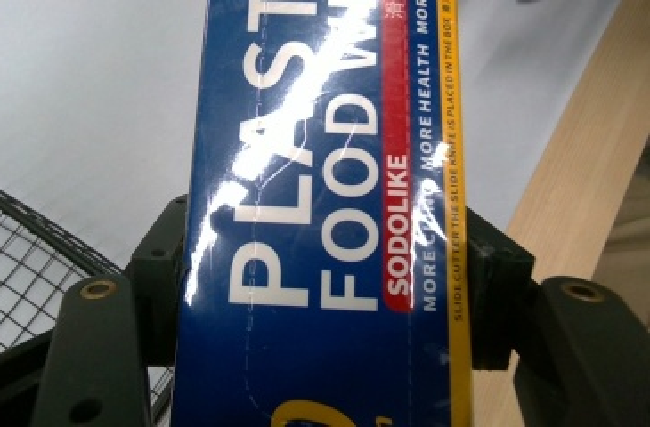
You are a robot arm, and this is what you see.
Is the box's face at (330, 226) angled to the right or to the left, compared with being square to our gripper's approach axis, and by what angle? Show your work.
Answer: Normal (right, down, forward): x=0.08, y=-0.21, z=-0.98
Fingers: x=-0.13, y=-0.30, z=0.95
Result: 4° to the left
